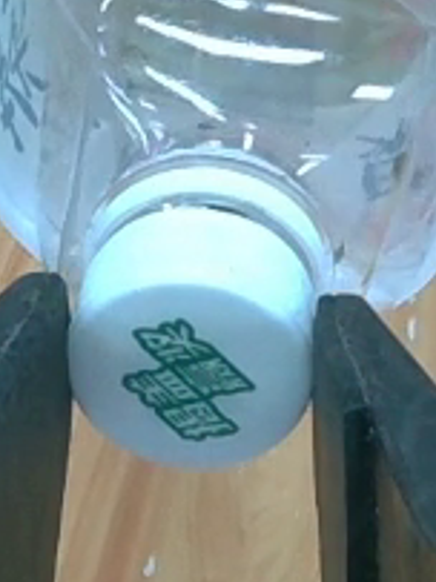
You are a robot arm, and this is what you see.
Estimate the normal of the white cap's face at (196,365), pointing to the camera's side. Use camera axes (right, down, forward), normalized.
x=-0.05, y=0.59, z=-0.81

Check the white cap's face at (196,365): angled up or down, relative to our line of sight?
Down.

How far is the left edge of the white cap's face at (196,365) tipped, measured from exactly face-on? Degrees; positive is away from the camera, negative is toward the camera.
5

